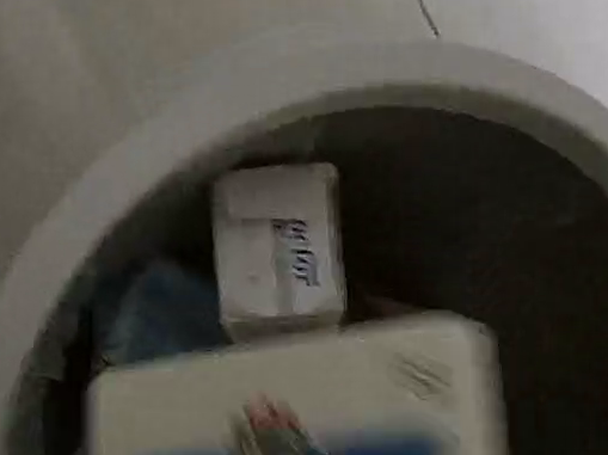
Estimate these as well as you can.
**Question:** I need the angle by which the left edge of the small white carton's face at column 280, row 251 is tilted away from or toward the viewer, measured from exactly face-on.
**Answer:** Toward by 5°

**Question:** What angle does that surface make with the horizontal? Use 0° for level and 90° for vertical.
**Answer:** 18°

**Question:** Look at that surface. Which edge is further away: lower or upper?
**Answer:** Upper

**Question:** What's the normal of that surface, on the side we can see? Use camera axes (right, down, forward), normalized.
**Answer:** [0.11, -0.23, -0.97]

